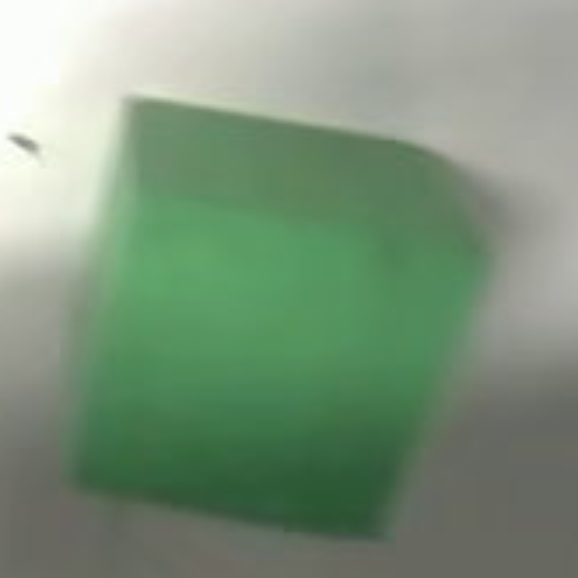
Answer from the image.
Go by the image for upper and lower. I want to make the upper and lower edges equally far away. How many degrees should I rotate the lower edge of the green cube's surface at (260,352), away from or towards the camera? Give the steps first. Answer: Normal (right, down, forward): [0.08, 0.39, -0.92]
Result: Turn it 25° towards the camera
